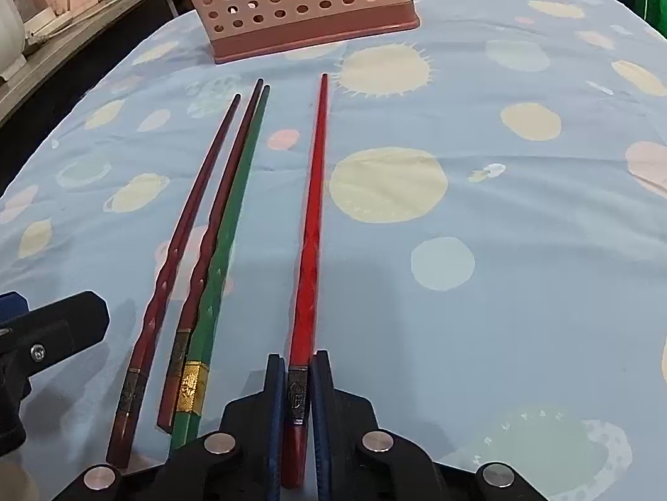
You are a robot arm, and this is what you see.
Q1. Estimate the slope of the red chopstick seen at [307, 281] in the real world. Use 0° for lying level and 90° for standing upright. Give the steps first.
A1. Ends: upper [324, 74]; lower [289, 488]
Axis, lower to upper (right, down, forward): (0.03, -0.78, 0.63)
Up: (-0.18, -0.60, -0.78)
Result: 2°

